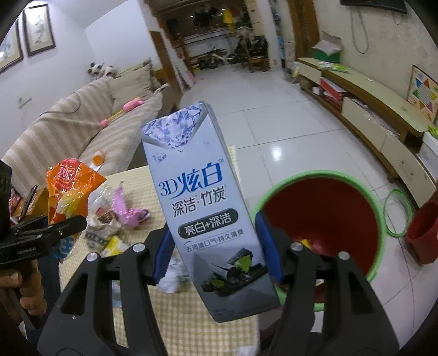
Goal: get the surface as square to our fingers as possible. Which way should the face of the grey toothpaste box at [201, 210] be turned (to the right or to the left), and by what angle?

turn it 3° right

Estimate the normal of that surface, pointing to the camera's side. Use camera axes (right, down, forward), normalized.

x=-0.05, y=-0.09, z=-0.99

